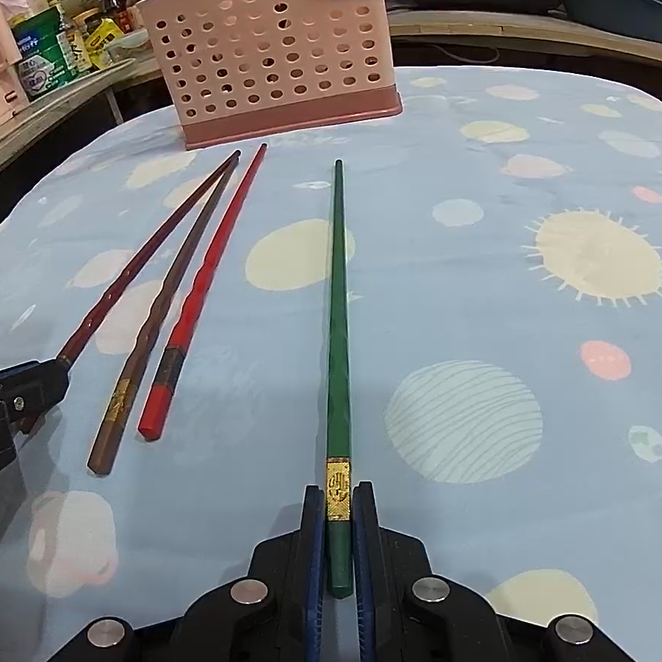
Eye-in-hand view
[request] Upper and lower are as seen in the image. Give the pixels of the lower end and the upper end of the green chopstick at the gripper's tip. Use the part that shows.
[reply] (338, 598) and (338, 160)
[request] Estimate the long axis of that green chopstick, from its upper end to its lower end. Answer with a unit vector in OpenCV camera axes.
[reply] (-0.01, 0.70, -0.72)
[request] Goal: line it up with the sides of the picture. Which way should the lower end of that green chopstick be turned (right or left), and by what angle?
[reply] 0 deg
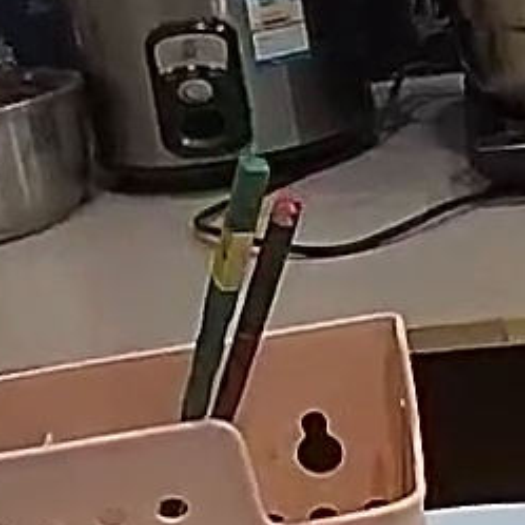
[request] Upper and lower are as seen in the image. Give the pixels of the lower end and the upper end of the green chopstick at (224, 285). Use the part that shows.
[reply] (191, 421) and (257, 150)
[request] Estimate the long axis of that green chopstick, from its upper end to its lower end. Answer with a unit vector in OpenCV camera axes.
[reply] (-0.20, 0.77, 0.60)
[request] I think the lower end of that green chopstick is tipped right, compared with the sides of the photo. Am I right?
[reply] No
